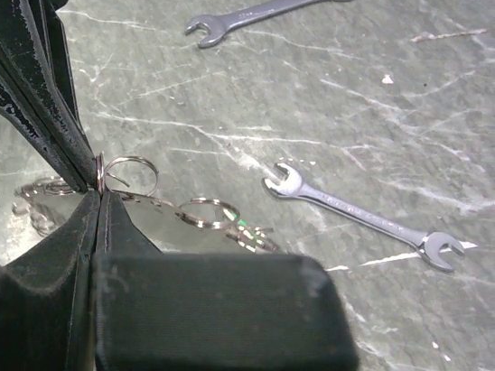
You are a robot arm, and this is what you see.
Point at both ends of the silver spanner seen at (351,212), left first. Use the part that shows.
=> (265,174) and (460,258)
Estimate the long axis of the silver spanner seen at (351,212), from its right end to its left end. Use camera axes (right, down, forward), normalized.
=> x=-0.91, y=-0.41, z=-0.04
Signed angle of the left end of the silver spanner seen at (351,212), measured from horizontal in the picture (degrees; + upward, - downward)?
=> 23
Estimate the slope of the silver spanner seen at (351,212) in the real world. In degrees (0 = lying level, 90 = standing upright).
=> 0°
